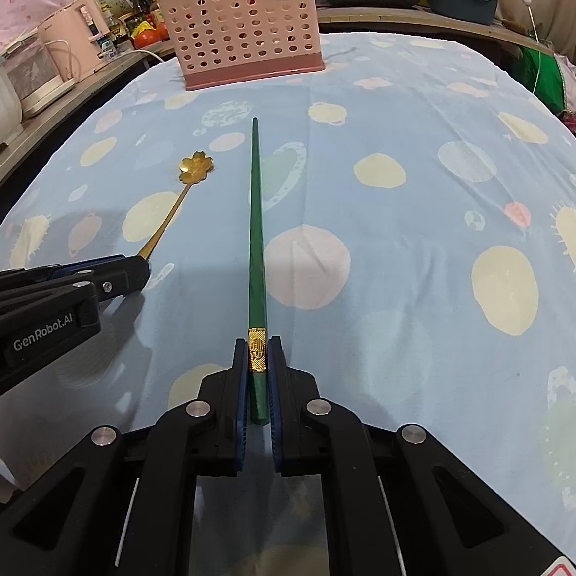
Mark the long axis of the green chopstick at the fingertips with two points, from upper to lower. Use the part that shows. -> x=255, y=117 and x=259, y=424
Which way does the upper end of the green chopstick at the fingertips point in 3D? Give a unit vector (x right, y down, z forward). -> [-0.07, -0.82, 0.56]
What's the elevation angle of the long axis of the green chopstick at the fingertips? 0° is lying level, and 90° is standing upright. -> 2°
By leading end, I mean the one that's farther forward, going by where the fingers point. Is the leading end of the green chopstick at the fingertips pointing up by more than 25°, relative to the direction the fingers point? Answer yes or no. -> yes
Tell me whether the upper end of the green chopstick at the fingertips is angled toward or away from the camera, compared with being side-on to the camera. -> away
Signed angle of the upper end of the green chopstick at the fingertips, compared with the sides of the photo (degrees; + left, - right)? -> 1
